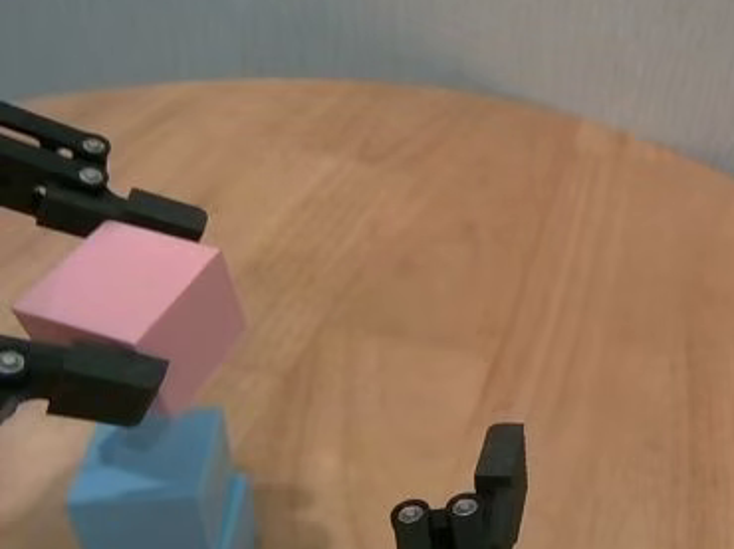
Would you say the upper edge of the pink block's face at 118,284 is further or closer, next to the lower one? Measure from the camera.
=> further
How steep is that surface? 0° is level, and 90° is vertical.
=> 12 degrees
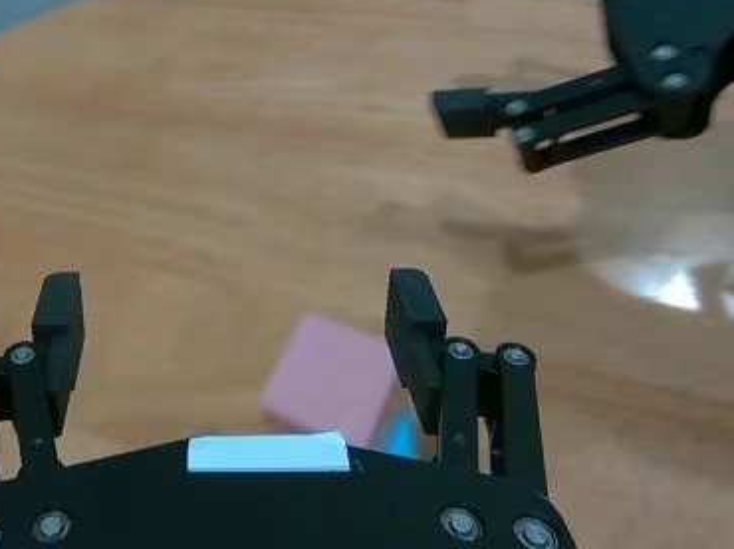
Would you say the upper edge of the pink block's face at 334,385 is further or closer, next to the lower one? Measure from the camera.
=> further
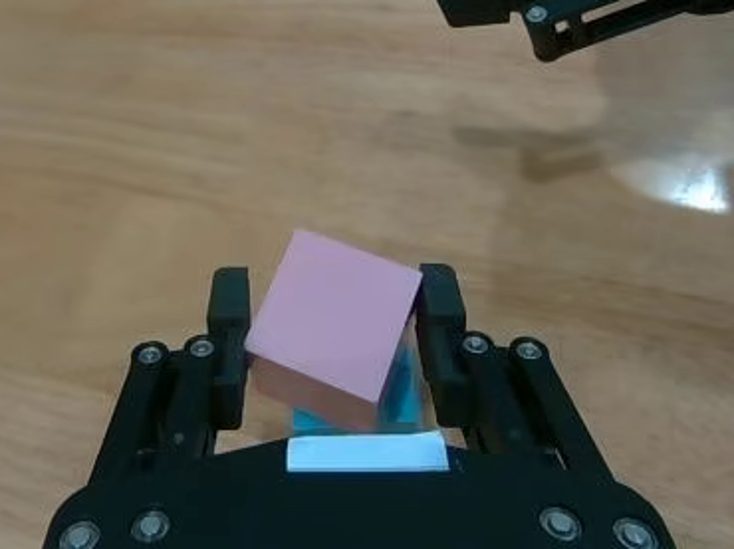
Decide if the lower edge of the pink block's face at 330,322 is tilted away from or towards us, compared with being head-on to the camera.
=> towards us
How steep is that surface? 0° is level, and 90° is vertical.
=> 10 degrees
